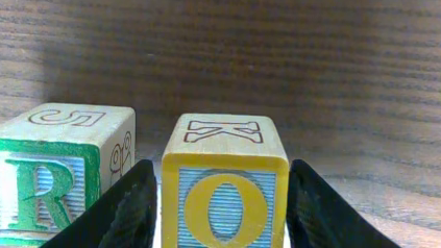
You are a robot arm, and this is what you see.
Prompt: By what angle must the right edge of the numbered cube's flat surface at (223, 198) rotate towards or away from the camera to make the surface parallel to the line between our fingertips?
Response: 0°

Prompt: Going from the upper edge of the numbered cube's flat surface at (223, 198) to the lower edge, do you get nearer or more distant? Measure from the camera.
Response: More distant

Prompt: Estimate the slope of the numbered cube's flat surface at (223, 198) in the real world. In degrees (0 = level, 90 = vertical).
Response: 3°

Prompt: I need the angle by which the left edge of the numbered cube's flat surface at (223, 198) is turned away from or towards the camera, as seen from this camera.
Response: Towards the camera by 1°

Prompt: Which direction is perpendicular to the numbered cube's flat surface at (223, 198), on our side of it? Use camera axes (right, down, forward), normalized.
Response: (0.01, 0.28, -0.96)

